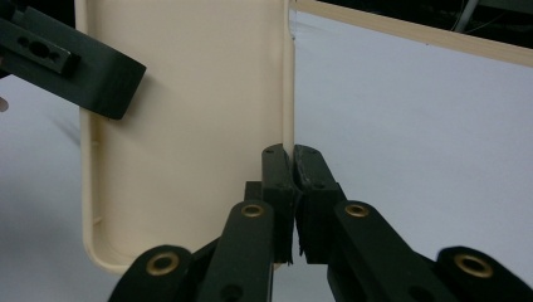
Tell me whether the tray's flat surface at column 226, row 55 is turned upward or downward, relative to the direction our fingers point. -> up
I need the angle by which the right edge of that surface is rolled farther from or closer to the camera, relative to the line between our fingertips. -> 1° closer
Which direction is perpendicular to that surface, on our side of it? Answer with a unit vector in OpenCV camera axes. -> [-0.01, 0.09, -1.00]
